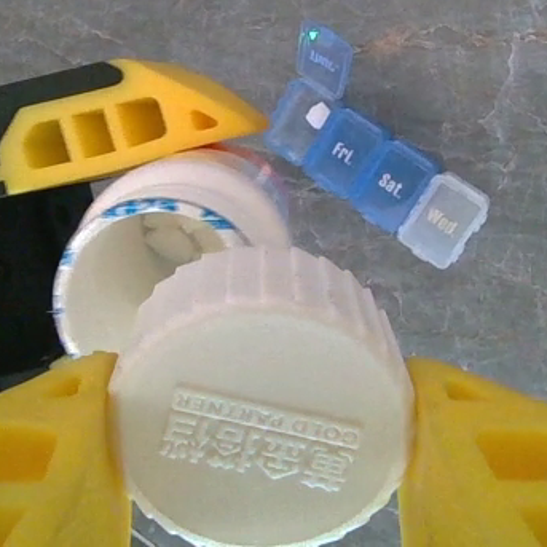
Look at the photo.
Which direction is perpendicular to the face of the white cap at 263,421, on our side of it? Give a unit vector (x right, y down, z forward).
(-0.01, 0.43, -0.90)

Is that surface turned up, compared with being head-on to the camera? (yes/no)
no

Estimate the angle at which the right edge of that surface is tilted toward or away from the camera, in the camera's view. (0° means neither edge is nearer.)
2° toward the camera

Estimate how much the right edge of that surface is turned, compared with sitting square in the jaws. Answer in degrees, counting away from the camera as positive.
-1

